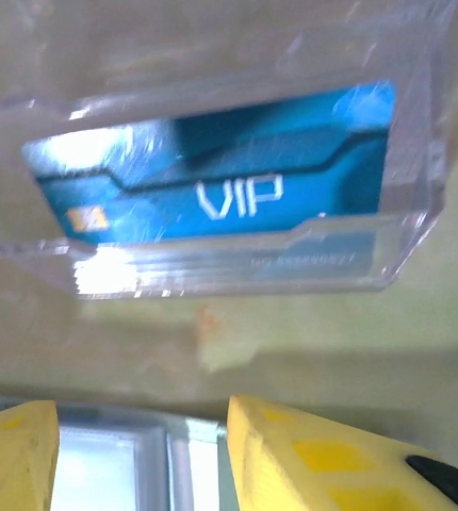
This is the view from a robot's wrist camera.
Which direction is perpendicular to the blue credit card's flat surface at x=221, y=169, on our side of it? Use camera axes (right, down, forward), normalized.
(-0.03, 0.65, -0.76)
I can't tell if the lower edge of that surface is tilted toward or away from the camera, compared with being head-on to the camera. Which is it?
away
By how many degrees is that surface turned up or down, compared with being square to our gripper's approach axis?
down by 17 deg
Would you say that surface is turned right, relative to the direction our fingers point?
no
